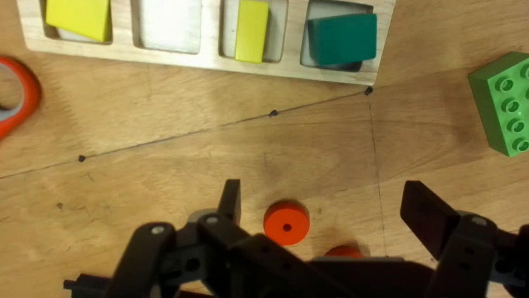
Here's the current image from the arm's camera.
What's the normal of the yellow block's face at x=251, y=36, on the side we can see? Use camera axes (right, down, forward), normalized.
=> x=0.03, y=0.40, z=-0.92
